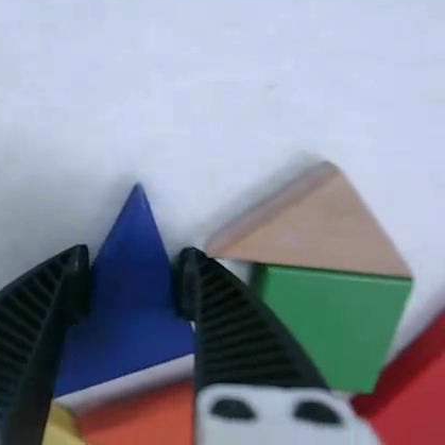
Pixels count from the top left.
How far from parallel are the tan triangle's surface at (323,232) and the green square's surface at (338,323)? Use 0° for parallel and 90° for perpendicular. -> 1 degree
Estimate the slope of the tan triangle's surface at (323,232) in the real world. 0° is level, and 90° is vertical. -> 3 degrees
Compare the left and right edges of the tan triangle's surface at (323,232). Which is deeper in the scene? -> right
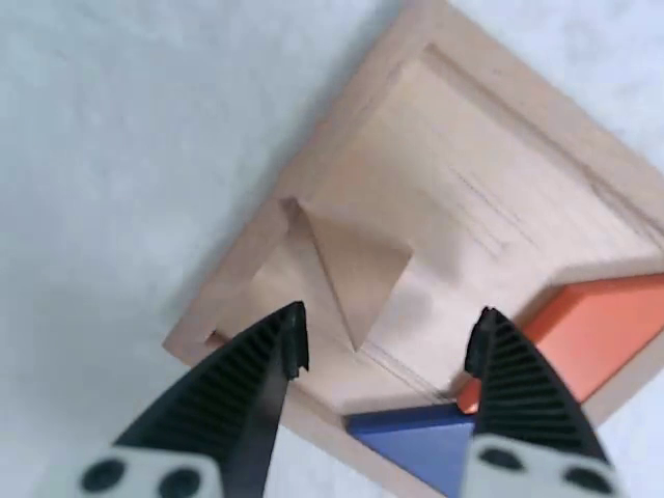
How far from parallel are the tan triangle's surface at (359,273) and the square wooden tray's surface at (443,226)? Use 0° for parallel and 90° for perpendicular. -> 2 degrees
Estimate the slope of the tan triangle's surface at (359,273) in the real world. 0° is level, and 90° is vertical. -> 3 degrees
